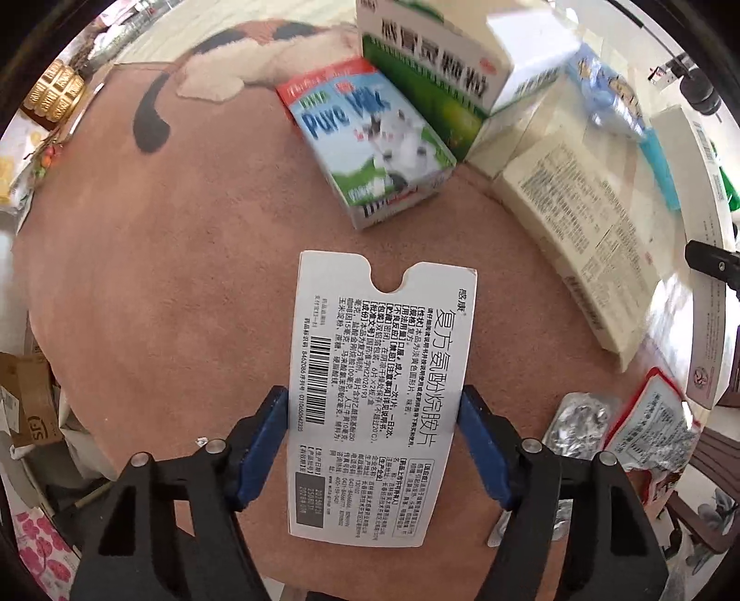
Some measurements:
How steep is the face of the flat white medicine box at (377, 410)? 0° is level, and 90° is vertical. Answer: 4°
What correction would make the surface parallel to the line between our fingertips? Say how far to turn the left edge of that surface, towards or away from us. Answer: Turn it towards us by 2°
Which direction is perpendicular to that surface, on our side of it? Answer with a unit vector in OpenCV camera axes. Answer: (-0.04, -0.02, -1.00)
